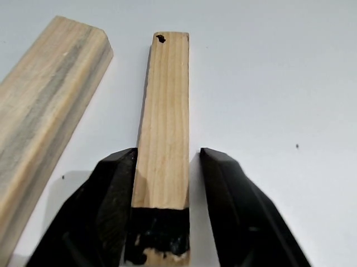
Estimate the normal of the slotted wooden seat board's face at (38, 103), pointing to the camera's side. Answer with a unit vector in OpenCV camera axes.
(0.08, -0.45, -0.89)
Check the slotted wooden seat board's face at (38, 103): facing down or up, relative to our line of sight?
Up.
